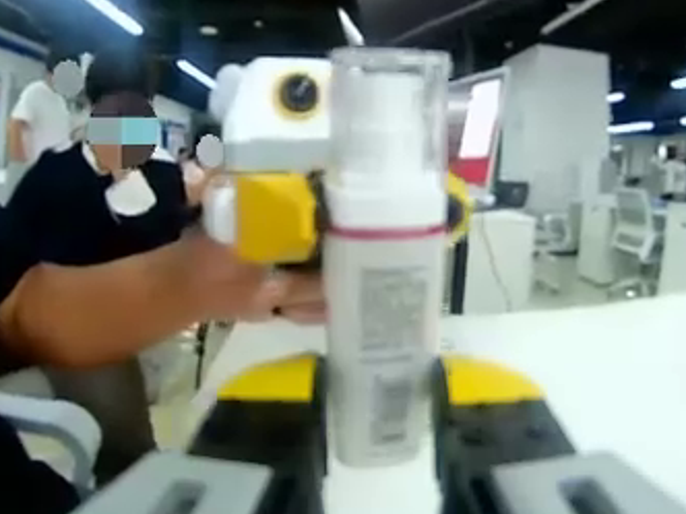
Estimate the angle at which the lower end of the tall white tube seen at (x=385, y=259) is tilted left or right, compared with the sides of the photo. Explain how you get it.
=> Ends: lower (x=372, y=467); upper (x=396, y=50)
Result: left by 3°
